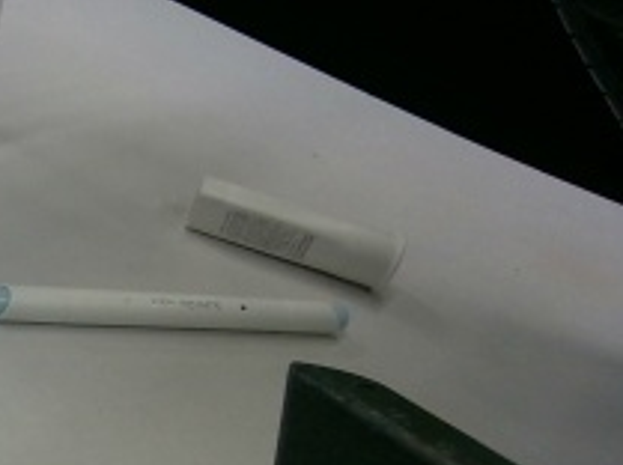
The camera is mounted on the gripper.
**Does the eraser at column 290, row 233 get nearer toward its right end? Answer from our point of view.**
no

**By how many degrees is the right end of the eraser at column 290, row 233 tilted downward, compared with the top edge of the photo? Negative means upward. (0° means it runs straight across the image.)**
19

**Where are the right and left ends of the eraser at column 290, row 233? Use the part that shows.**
column 396, row 270 and column 193, row 199

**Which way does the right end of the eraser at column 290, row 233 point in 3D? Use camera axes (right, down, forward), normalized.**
x=0.91, y=0.38, z=0.18

